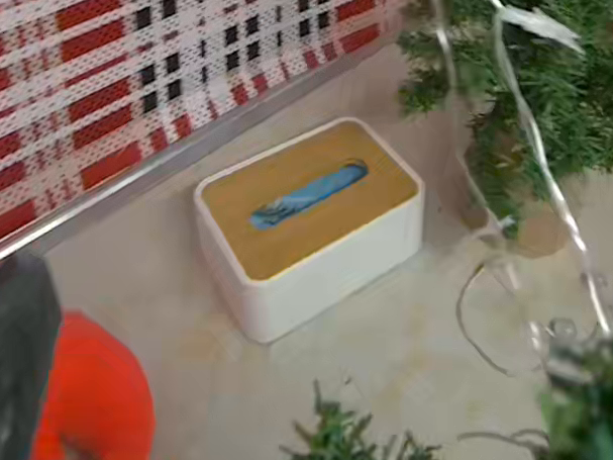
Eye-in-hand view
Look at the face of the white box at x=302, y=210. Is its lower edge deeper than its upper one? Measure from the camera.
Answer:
no
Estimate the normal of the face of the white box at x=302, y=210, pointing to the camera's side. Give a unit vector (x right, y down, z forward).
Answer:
[-0.02, -0.70, -0.71]
